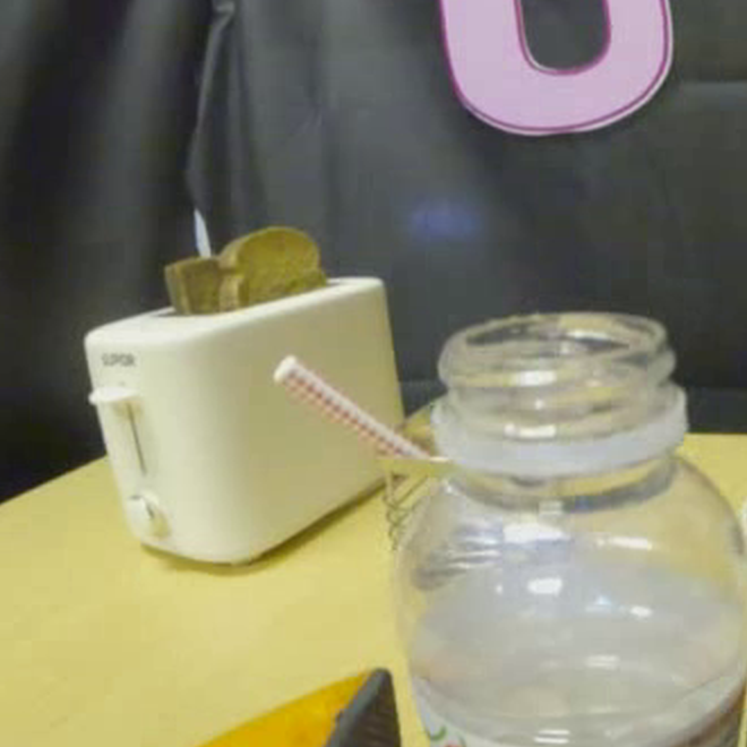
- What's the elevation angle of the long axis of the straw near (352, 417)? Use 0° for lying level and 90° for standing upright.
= 49°
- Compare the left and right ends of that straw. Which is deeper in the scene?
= right
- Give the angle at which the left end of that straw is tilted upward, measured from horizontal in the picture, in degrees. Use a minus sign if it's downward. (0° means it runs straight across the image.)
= 33
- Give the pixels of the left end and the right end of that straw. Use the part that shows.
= (277, 367) and (429, 466)
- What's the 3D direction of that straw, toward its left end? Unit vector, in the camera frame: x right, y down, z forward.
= [-0.78, -0.60, -0.20]
